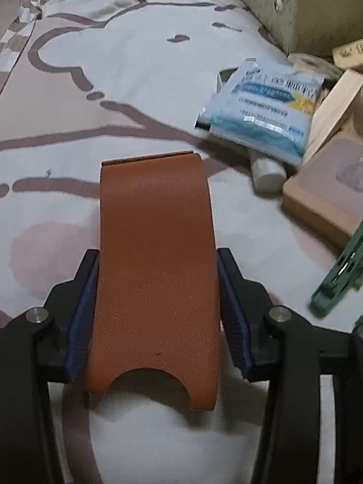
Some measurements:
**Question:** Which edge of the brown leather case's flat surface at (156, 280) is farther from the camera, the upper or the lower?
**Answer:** The upper edge

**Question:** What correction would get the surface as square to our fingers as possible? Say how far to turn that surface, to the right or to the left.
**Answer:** Turn it 4° to the right

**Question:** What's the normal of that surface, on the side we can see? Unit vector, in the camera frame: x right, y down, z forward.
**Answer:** (0.05, -0.29, -0.96)

